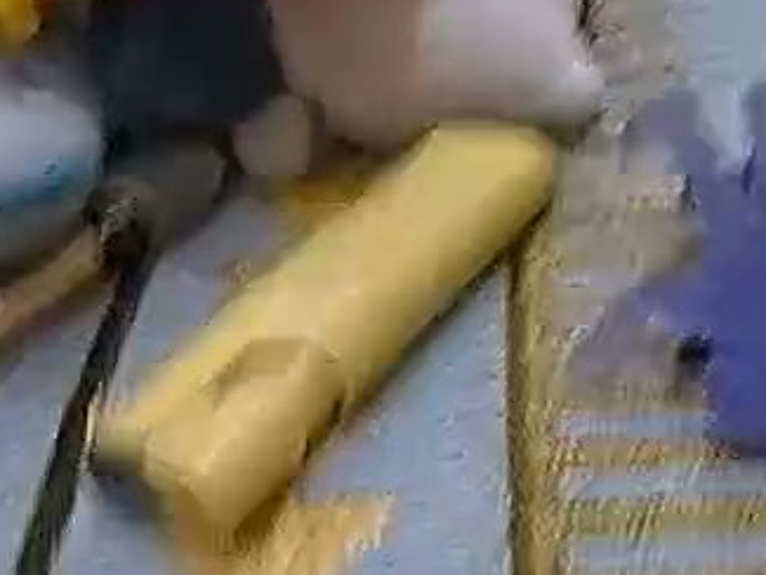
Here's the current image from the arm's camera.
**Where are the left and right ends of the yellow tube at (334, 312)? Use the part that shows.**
(137, 505) and (539, 126)

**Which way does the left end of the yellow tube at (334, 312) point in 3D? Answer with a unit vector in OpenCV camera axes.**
[-0.57, 0.54, -0.62]

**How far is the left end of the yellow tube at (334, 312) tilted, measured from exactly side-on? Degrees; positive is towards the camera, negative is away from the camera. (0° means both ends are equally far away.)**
38

